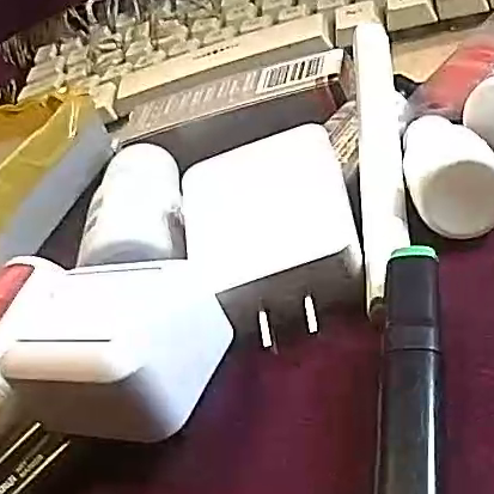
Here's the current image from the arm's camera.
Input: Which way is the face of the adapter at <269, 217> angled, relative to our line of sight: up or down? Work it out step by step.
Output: Normal (right, down, forward): x=-0.33, y=-0.59, z=-0.74
Result: up
